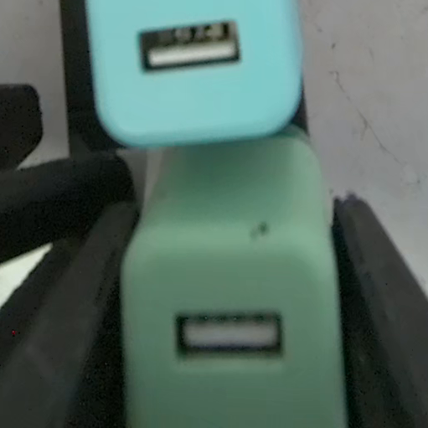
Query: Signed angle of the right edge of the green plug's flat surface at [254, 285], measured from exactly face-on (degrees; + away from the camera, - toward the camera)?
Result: -2
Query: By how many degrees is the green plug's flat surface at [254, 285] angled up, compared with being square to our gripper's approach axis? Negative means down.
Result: 30
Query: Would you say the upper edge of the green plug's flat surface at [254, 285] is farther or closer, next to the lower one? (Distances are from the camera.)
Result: closer
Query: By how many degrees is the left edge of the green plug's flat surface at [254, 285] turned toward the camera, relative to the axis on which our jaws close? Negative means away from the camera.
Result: -5
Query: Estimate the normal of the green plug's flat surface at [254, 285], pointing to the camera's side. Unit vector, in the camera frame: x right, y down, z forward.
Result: [-0.10, 0.40, -0.91]
